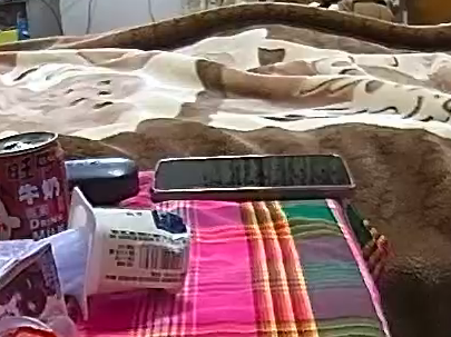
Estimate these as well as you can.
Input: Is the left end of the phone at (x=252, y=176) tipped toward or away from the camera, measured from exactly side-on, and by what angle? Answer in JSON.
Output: {"direction": "toward", "degrees": 2}
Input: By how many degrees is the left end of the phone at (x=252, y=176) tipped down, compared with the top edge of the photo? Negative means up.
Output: 2
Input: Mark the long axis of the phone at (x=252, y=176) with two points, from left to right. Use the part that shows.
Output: (x=152, y=181) and (x=353, y=174)
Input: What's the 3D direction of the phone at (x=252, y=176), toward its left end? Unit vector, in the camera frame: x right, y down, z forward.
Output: (-1.00, 0.05, 0.00)
